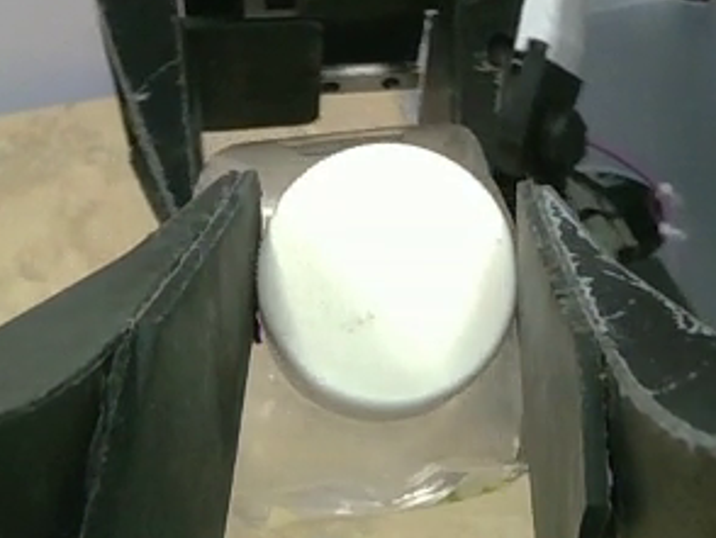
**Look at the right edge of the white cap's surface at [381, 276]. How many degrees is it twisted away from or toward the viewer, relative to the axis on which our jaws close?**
Away from the viewer by 2 degrees.

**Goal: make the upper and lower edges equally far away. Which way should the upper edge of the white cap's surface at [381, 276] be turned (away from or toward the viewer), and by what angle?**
Turn it toward the viewer by 7 degrees.

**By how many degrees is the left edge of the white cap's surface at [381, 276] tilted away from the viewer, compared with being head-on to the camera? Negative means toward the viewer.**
1

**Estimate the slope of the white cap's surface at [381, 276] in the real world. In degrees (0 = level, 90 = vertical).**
37 degrees.

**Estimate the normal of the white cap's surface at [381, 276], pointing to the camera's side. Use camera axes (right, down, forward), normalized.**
[-0.04, -0.13, -0.99]

